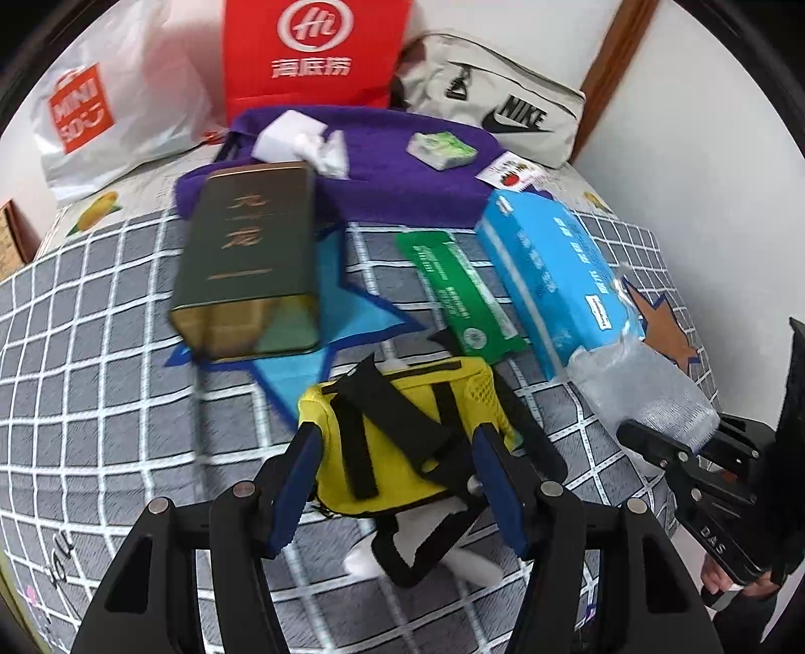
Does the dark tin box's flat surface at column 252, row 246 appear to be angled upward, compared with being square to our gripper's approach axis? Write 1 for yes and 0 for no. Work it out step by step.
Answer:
Normal (right, down, forward): [0.24, -0.50, -0.83]
Fingers: [-0.03, -0.19, 0.98]
Result: 1
